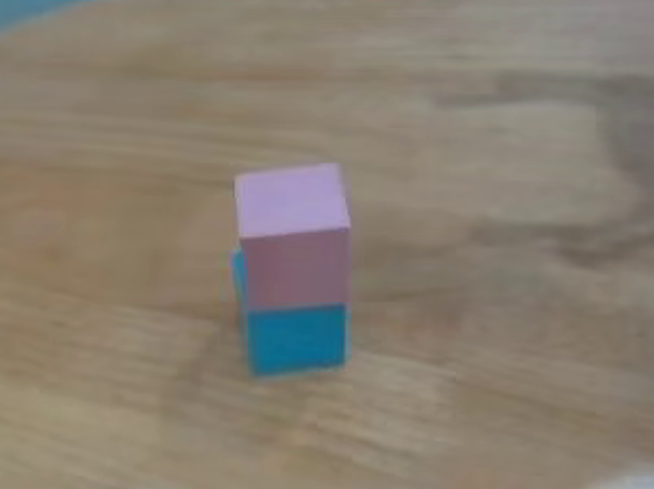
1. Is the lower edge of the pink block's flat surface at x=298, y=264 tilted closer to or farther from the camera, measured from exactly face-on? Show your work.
Normal (right, down, forward): x=0.15, y=0.66, z=-0.73
Result: Farther
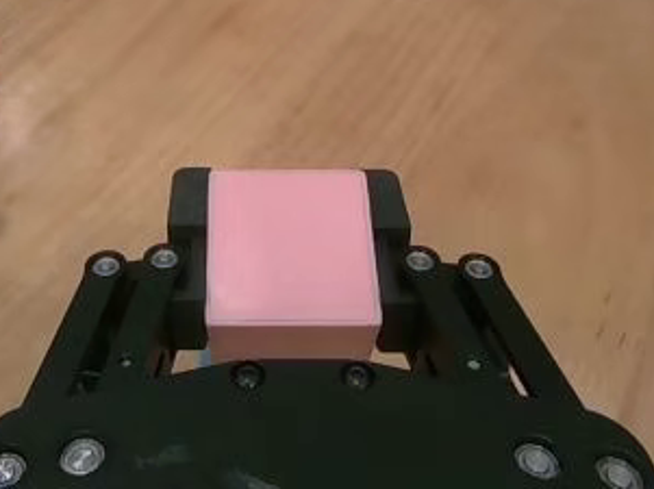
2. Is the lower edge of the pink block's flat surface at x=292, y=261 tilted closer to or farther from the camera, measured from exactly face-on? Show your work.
Normal (right, down, forward): x=0.09, y=-0.59, z=-0.80
Result: Closer
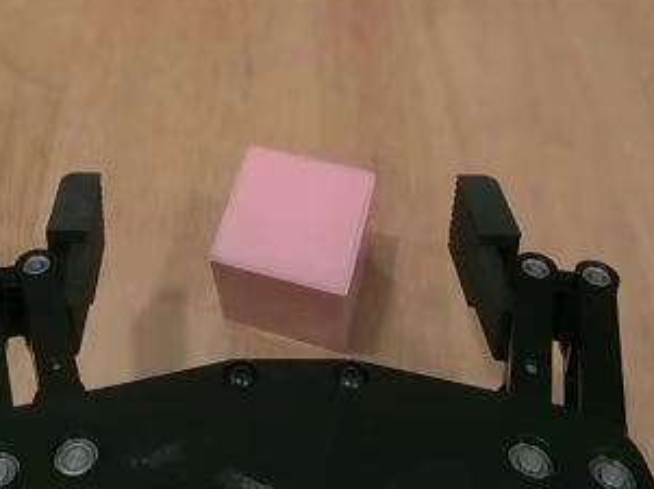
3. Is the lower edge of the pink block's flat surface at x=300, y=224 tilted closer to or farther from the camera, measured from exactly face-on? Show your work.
Normal (right, down, forward): x=0.00, y=-0.46, z=-0.89
Result: Closer
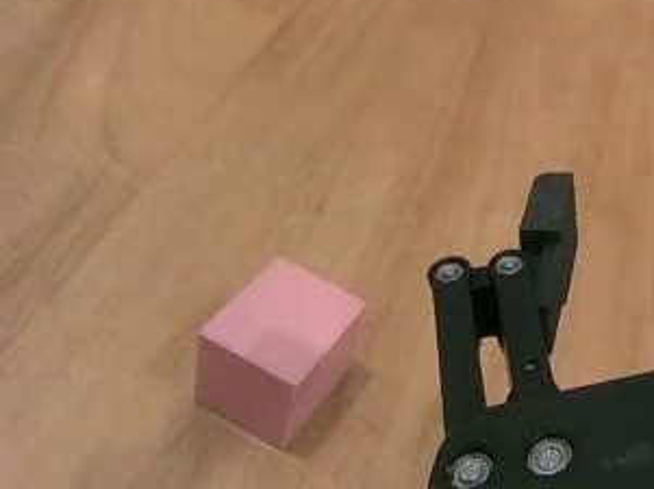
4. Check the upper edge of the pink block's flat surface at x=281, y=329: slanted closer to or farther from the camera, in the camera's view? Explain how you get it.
Normal (right, down, forward): x=0.08, y=-0.64, z=-0.76
Result: Farther
